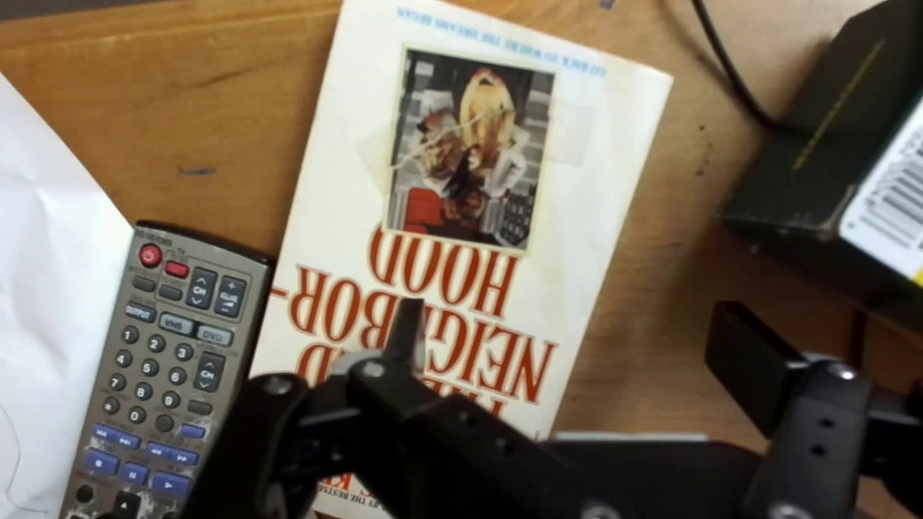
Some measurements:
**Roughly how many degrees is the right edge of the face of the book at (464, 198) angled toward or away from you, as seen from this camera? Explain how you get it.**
Normal (right, down, forward): [-0.05, 0.15, -0.99]
Result: 3 degrees toward

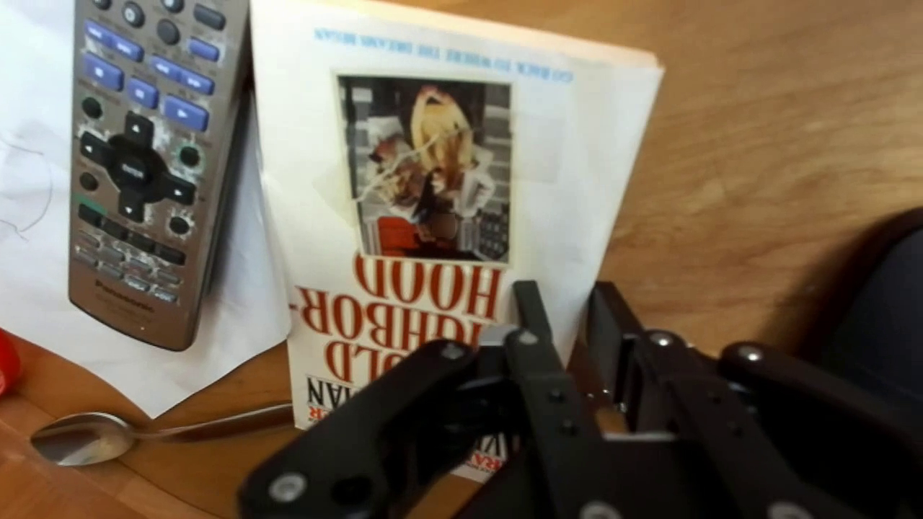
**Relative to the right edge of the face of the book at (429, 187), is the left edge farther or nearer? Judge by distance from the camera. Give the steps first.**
Normal (right, down, forward): [-0.22, 0.55, -0.81]
Result: farther

